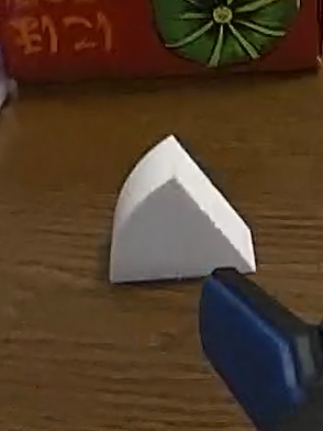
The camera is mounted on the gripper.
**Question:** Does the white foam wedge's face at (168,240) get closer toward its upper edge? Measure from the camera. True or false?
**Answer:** true

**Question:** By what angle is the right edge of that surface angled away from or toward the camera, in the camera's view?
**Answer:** 1° toward

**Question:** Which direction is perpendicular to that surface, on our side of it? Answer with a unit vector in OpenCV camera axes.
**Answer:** [-0.02, 0.62, -0.78]

